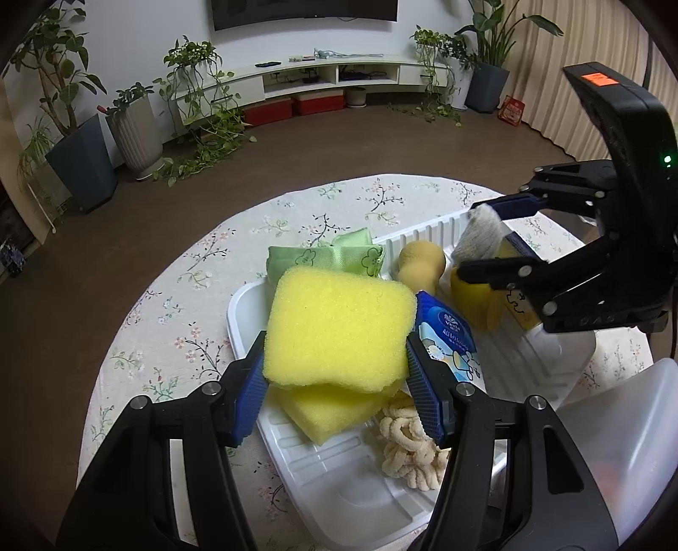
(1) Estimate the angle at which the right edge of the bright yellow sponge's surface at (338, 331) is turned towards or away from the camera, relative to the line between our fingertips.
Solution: Away by 5°
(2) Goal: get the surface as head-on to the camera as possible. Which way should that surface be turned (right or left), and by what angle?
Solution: Turn it left by 6°
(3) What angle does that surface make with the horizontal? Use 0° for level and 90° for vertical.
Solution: 11°
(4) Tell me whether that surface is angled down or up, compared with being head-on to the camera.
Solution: Up
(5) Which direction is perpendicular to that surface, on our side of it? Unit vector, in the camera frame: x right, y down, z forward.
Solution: x=0.11, y=-0.45, z=-0.89
